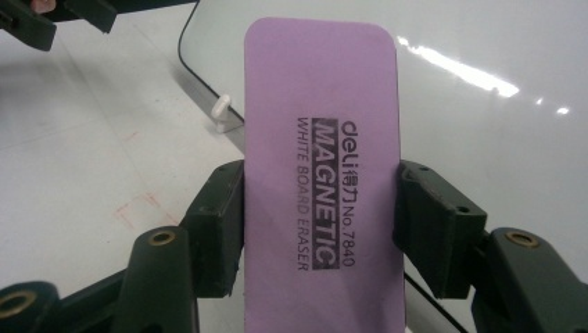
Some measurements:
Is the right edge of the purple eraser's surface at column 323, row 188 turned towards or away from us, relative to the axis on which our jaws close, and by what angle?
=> 5 degrees away from us
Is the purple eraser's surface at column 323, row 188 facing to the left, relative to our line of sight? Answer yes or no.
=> No
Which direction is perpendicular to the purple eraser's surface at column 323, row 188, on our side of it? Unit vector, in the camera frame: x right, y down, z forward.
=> [0.10, -0.04, -0.99]
